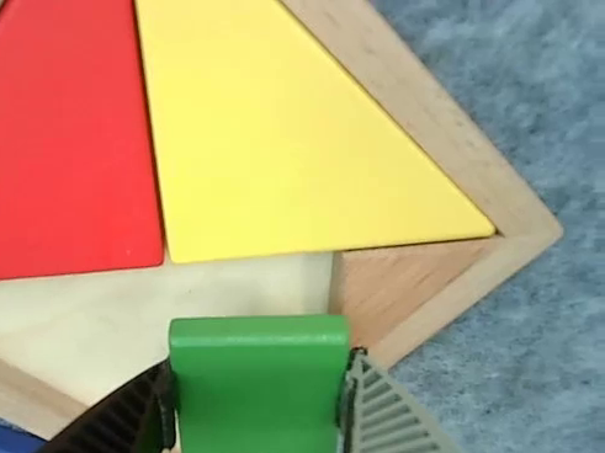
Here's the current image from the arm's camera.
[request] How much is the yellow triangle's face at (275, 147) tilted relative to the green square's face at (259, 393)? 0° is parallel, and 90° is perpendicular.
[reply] 6 degrees.
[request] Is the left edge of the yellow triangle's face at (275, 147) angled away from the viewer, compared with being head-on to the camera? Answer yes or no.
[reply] No.
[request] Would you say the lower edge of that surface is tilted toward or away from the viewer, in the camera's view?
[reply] Away.
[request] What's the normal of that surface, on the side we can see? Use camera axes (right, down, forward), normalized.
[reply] (0.20, 0.44, -0.88)
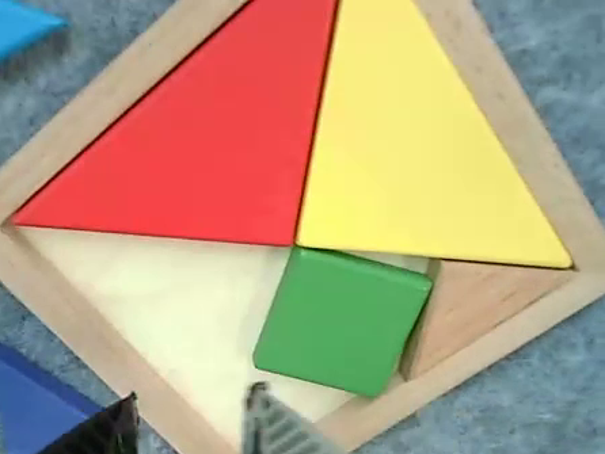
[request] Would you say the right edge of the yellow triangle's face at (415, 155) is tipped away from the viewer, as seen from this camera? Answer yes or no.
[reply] Yes.
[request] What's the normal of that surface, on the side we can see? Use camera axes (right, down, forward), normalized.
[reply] (0.19, 0.25, -0.95)
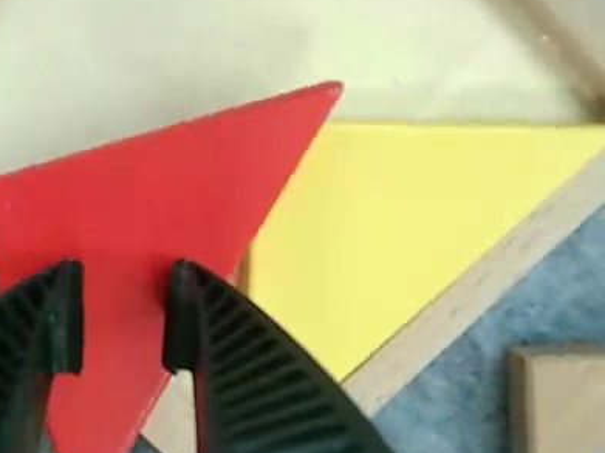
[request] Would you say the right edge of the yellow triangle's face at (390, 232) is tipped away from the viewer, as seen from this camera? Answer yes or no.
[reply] Yes.
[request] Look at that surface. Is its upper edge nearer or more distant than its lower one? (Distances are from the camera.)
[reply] Nearer.
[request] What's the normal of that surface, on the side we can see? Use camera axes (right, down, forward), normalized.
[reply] (0.27, 0.25, -0.93)
